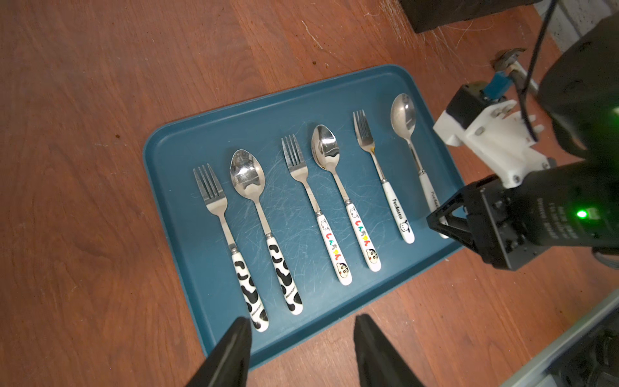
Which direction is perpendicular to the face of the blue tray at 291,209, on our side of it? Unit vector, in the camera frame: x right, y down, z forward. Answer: (0.19, -0.21, -0.96)
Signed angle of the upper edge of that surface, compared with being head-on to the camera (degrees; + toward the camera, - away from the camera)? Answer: -8
